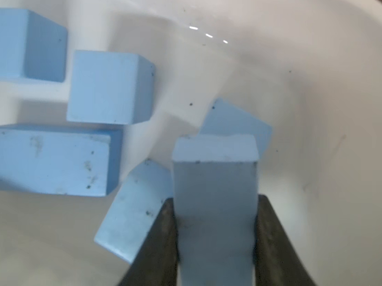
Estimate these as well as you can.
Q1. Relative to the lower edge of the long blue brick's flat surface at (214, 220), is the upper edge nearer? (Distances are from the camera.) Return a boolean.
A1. true

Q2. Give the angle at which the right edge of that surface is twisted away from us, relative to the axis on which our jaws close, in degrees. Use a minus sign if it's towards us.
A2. 2

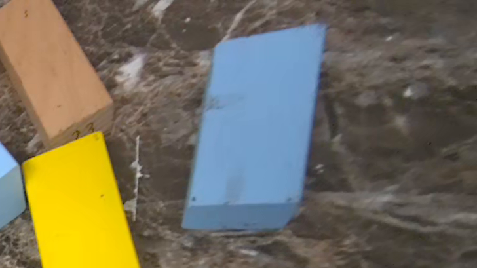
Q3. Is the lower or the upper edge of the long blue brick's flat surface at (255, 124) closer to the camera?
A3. lower

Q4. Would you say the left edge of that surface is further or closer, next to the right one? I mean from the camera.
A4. closer

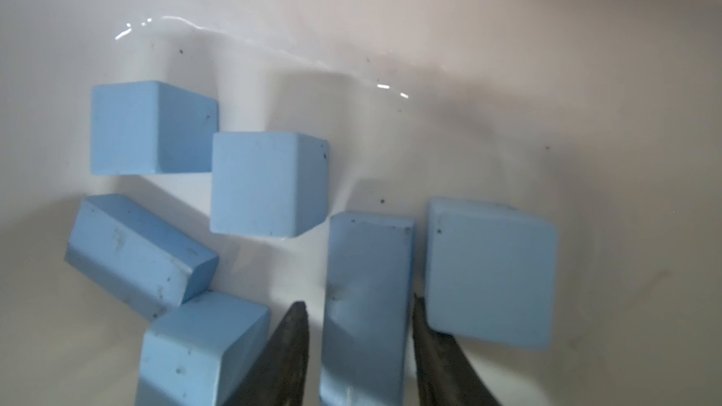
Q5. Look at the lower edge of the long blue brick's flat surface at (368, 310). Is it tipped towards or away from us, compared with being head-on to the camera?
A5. away

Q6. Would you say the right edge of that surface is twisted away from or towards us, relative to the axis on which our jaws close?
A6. towards

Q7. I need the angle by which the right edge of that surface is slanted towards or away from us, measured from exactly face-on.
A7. towards by 11°

